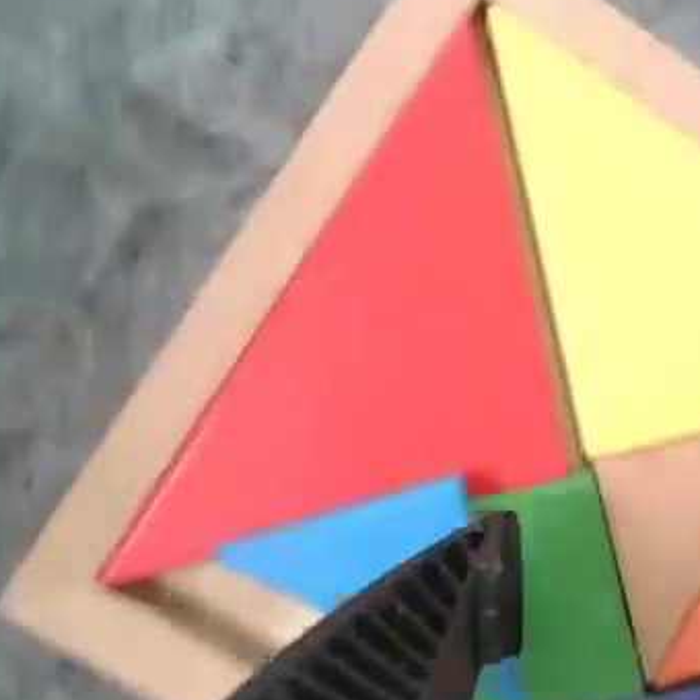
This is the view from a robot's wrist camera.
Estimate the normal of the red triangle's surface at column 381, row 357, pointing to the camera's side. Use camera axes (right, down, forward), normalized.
x=-0.16, y=-0.04, z=-0.99
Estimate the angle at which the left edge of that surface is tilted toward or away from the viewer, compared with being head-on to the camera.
away from the viewer by 7 degrees
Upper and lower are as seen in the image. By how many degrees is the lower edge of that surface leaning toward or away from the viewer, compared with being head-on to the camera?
toward the viewer by 2 degrees
